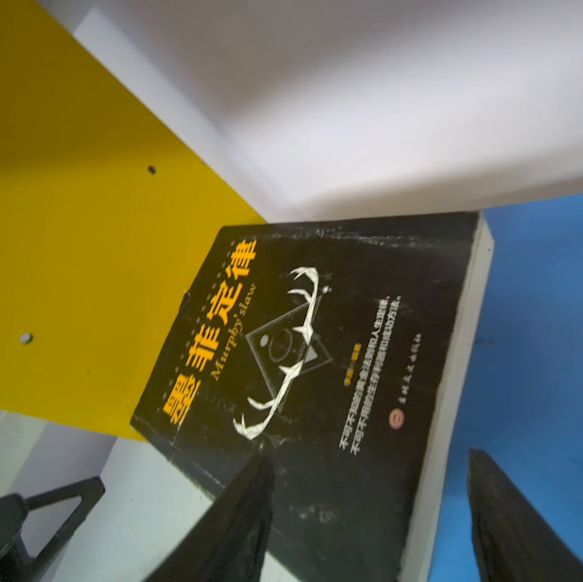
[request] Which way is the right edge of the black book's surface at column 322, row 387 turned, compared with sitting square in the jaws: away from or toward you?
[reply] toward me
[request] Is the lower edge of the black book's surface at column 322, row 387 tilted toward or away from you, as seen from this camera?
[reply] toward me
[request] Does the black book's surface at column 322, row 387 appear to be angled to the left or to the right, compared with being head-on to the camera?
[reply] to the left
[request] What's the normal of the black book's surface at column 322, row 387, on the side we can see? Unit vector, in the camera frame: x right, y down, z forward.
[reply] [-0.68, -0.43, -0.60]
